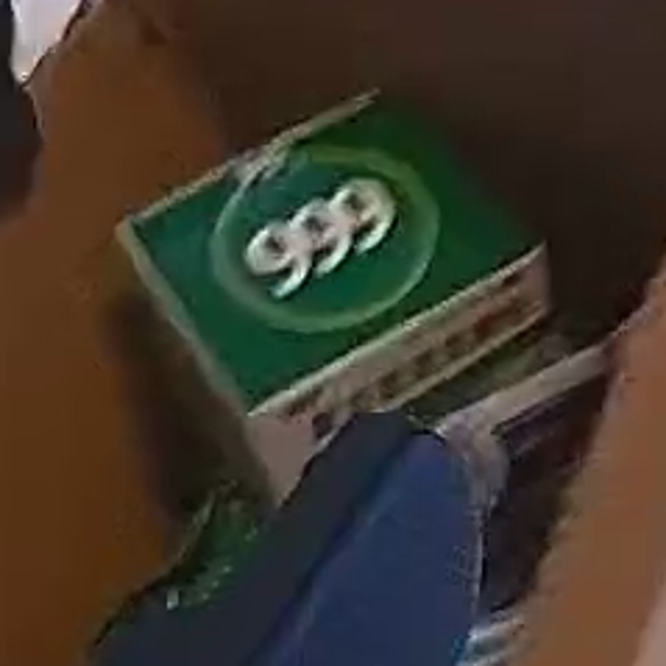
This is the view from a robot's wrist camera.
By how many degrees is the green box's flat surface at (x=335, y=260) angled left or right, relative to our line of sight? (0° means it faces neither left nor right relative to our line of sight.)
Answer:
11° left.
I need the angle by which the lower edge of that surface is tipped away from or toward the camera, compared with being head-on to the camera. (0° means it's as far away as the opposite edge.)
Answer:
38° toward.
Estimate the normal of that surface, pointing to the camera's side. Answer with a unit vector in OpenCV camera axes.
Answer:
[-0.16, -0.58, -0.80]
